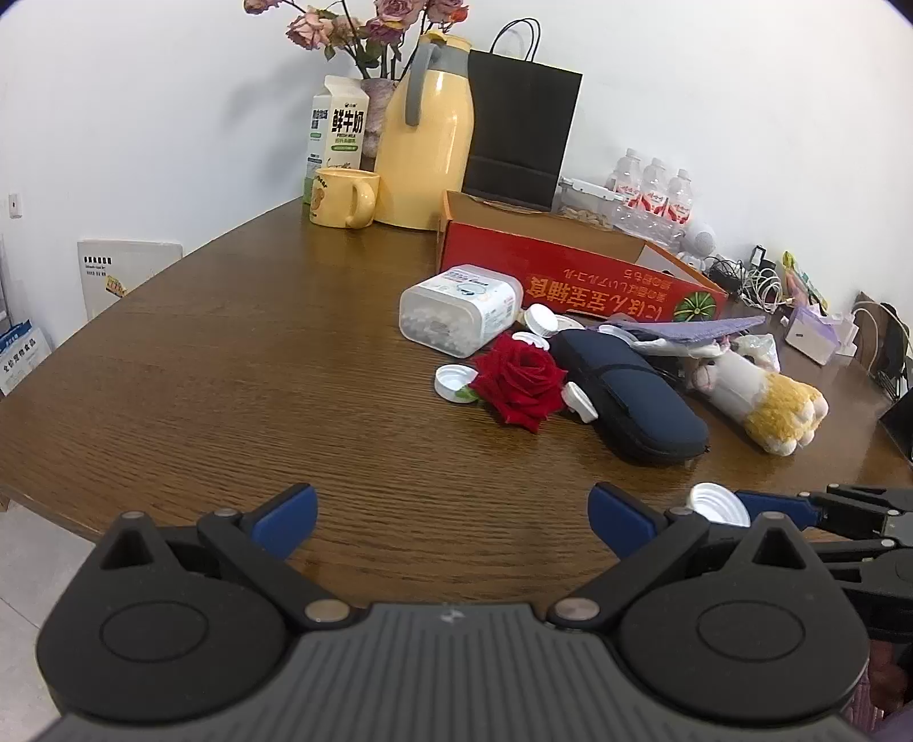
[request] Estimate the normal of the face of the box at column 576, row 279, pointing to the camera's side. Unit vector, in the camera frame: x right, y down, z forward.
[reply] (0.04, 0.56, -0.83)
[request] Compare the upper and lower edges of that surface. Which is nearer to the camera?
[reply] The upper edge.
